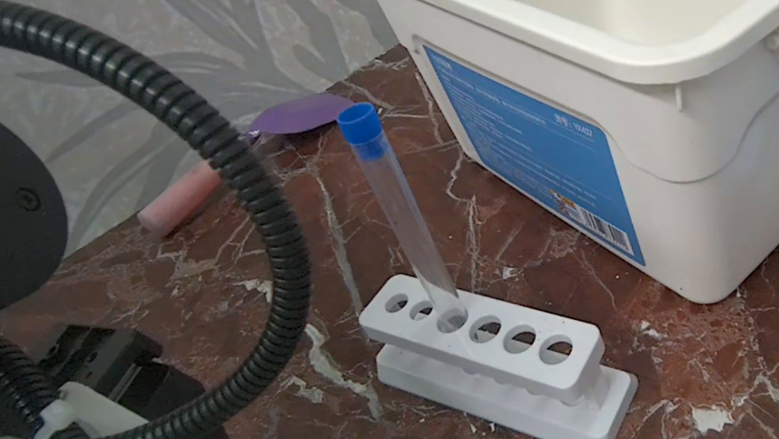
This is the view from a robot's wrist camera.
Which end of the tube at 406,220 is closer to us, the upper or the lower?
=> The upper end.
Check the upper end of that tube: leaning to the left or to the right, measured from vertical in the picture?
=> Left.
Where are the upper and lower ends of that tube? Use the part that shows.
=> 351,106 and 458,328
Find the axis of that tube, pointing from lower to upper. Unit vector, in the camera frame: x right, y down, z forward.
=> [-0.37, -0.75, -0.55]
